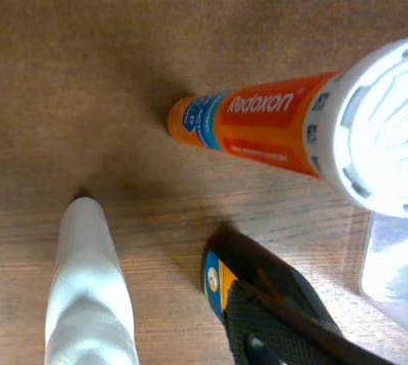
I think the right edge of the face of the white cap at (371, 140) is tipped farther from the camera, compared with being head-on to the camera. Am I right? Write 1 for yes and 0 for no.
1
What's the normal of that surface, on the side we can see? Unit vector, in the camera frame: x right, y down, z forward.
(0.29, 0.17, -0.94)
